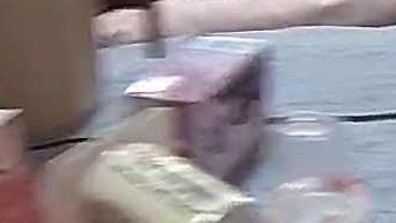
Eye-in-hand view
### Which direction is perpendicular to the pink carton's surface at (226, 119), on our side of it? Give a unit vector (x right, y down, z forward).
(0.85, 0.13, -0.51)

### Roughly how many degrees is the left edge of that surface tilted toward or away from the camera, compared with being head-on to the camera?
Toward the camera by 61 degrees

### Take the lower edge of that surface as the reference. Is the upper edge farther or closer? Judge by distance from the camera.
Closer

